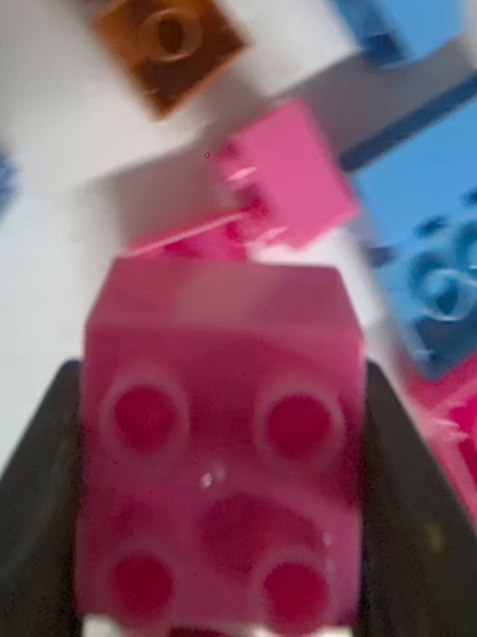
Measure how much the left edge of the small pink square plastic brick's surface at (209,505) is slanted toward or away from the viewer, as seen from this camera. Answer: 0°
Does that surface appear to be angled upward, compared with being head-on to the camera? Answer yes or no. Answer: no
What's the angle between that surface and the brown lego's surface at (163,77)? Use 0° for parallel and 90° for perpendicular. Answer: 9°
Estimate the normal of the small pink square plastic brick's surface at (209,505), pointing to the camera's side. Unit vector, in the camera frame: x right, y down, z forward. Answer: [0.04, 0.23, -0.97]
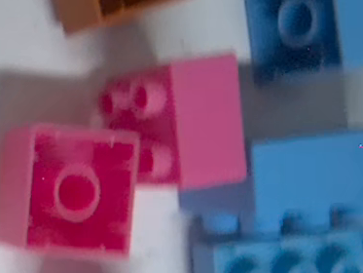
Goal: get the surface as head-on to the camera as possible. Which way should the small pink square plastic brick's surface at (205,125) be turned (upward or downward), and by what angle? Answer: turn it 3° downward
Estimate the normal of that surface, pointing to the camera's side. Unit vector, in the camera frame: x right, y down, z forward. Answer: [0.58, -0.03, -0.81]
